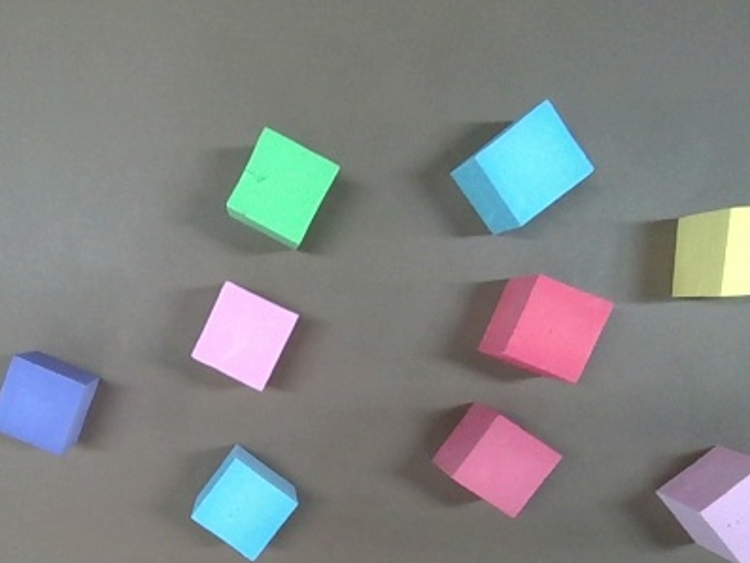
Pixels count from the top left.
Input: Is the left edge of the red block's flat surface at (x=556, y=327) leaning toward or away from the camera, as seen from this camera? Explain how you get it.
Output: Normal (right, down, forward): (0.19, -0.03, -0.98)
Result: Toward
